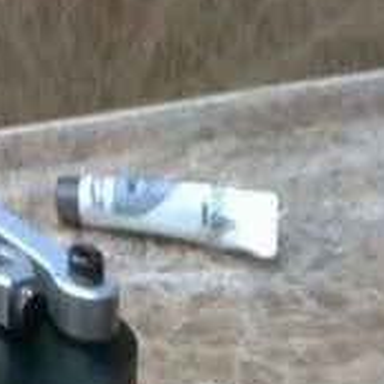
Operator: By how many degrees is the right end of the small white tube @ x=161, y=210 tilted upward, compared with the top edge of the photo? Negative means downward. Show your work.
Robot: Ends: right x=279, y=229; left x=56, y=192
Result: -9
